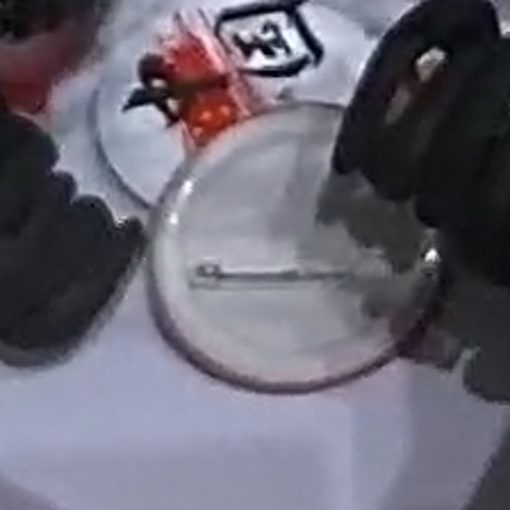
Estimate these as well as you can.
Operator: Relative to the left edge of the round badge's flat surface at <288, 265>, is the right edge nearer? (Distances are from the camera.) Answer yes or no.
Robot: Yes
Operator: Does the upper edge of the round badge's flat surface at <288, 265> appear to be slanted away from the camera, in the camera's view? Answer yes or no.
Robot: Yes
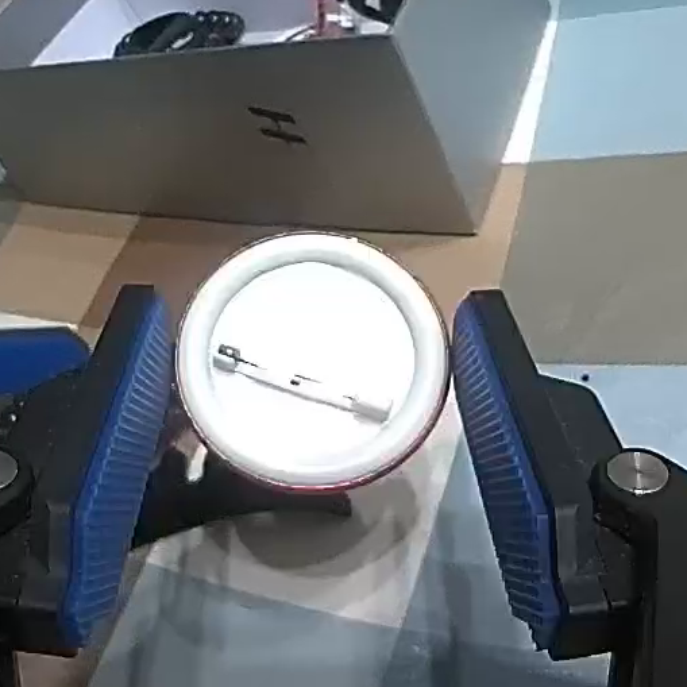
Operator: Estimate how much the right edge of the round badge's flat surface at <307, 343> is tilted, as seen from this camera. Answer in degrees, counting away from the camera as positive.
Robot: 0
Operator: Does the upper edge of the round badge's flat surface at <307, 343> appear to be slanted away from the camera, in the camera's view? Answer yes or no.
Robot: Yes
